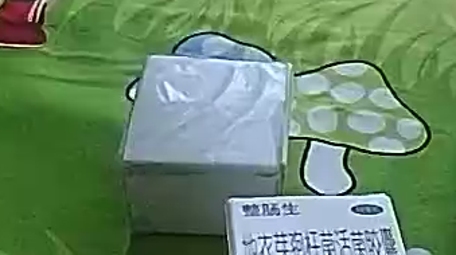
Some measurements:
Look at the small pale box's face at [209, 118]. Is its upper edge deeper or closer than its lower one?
deeper

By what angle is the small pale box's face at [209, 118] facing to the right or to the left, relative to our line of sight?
left by 1 degree

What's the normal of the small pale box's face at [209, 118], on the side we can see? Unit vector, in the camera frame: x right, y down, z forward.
x=0.00, y=-0.64, z=-0.77

